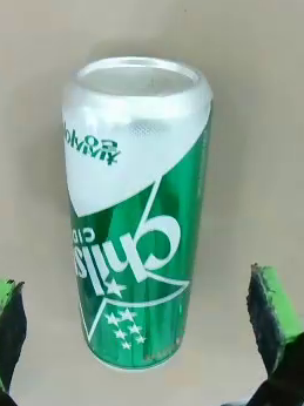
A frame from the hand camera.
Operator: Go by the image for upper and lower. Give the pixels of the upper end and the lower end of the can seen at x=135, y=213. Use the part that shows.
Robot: x=136, y=56 and x=135, y=369
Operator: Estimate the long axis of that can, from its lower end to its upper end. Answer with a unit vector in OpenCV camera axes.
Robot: (0.02, -0.86, -0.52)
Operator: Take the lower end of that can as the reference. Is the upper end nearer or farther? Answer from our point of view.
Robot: nearer
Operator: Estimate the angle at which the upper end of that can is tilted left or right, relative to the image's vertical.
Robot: 0 degrees
